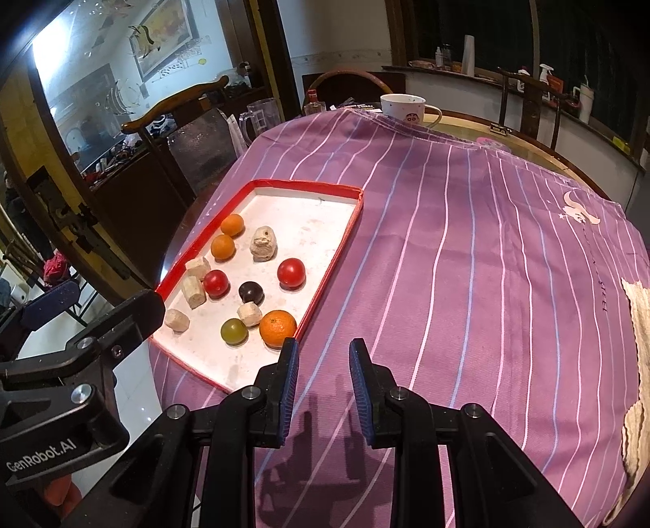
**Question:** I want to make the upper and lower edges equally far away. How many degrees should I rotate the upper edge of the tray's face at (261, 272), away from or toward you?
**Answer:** turn it toward me by 41°

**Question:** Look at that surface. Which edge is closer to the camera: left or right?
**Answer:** the right edge

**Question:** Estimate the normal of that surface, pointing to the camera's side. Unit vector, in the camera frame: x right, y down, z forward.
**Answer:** [-0.14, -0.64, -0.75]

